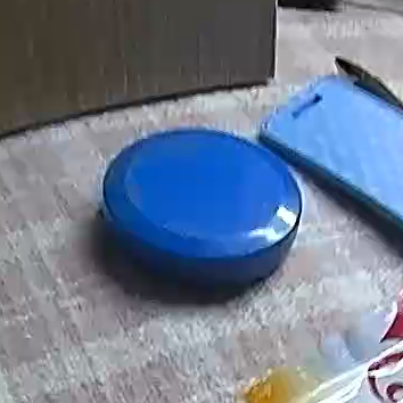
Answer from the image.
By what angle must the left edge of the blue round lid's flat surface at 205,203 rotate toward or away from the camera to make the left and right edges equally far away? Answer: Turn it 7 degrees away from the camera.
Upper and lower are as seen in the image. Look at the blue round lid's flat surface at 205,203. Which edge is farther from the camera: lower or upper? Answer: Upper.
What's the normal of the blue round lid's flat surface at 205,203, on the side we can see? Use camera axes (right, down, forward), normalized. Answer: x=0.08, y=-0.69, z=-0.72
